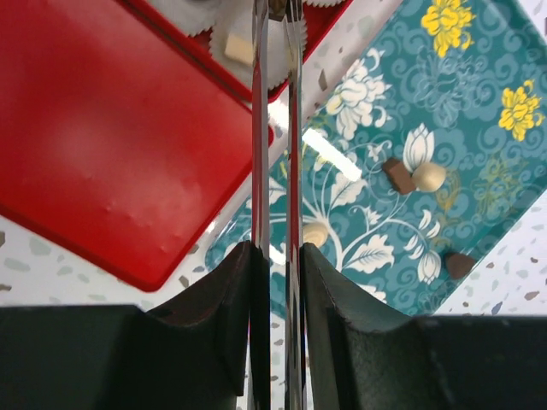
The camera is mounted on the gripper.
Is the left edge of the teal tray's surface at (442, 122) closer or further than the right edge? Closer.
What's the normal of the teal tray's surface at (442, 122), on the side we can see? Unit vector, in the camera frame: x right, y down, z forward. x=0.18, y=0.28, z=-0.94
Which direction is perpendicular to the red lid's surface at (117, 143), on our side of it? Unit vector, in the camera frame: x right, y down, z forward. x=0.18, y=0.28, z=-0.94
